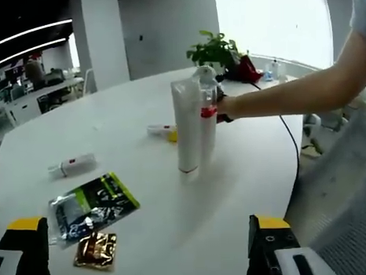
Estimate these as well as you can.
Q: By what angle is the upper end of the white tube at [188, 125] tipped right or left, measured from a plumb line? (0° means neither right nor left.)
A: left by 1 deg
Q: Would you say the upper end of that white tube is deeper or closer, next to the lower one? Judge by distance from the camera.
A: closer
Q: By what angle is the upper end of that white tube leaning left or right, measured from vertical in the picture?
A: left by 2 deg
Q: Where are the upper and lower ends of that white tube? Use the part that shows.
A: [185, 78] and [189, 172]
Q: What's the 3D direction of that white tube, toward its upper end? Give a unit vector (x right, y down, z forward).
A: x=-0.04, y=-0.88, z=-0.47
